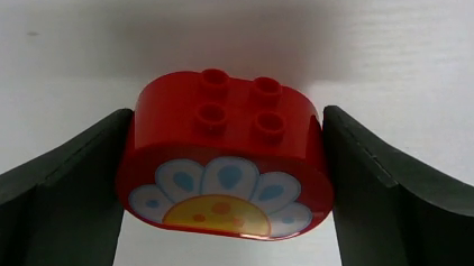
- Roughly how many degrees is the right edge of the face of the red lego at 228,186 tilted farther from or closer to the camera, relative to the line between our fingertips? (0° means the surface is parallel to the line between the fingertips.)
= 1 degree farther
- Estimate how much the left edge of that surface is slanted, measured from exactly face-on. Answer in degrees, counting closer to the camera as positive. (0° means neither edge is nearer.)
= -1
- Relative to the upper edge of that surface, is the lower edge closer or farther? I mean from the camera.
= farther
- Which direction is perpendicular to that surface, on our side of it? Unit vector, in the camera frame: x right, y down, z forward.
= [0.00, 0.70, -0.72]
